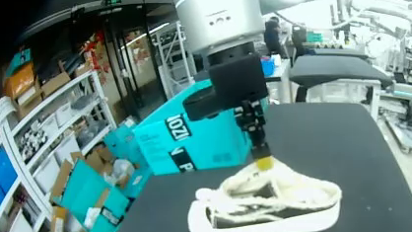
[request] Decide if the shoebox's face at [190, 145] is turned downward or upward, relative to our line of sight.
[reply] down
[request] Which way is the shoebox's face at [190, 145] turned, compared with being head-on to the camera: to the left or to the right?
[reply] left
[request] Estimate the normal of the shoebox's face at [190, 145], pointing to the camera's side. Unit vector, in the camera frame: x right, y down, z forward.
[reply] [-0.35, 0.40, -0.85]
